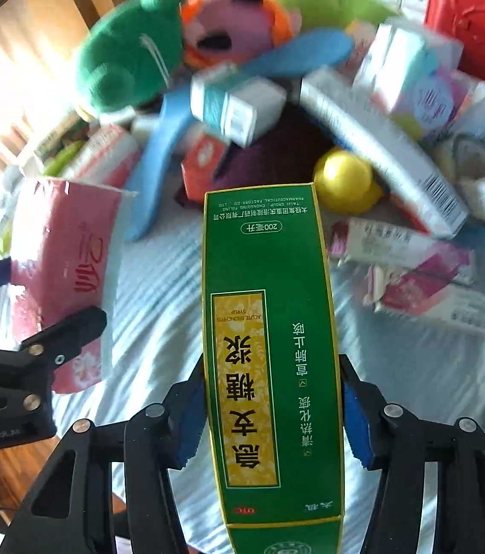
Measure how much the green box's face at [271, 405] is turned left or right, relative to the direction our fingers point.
1° left.
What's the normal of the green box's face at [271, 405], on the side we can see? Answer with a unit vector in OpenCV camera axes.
(-0.14, -0.33, -0.93)
